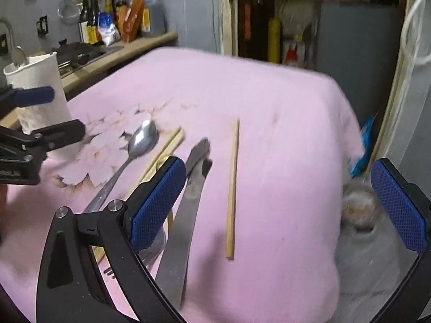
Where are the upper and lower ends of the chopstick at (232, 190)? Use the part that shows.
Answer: (238, 119) and (229, 260)
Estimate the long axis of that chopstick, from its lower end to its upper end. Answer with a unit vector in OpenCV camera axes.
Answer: [0.13, -0.67, 0.73]
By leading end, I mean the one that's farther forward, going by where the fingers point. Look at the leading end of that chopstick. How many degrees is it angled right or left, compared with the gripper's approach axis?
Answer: Left by 5 degrees.
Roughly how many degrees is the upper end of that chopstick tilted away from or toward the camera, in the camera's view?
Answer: Away by 45 degrees.
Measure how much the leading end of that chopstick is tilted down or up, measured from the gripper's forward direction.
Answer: Up by 10 degrees.
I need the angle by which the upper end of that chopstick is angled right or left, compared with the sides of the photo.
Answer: Right by 4 degrees.
